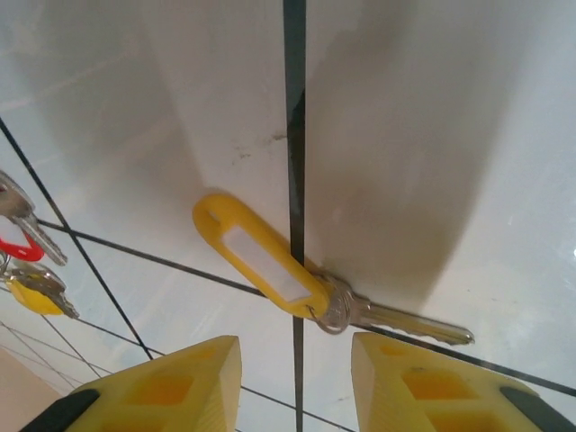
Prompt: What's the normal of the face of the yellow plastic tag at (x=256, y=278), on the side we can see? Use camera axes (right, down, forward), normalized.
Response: x=-0.34, y=0.57, z=-0.75

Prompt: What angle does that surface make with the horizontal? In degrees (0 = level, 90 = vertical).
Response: 6°

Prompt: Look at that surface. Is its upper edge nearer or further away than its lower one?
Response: nearer

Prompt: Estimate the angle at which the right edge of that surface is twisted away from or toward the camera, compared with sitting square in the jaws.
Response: toward by 20°

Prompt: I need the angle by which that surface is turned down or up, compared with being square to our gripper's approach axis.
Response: down by 11°

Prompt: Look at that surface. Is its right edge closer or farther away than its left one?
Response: closer

